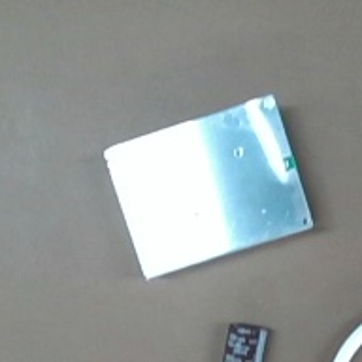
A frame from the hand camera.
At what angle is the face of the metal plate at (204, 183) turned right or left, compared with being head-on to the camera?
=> Left by 6°.
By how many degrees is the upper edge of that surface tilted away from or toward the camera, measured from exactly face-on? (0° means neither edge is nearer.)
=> Away from the camera by 2°.
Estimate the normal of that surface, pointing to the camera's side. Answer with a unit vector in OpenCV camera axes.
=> (-0.14, -0.04, -0.99)
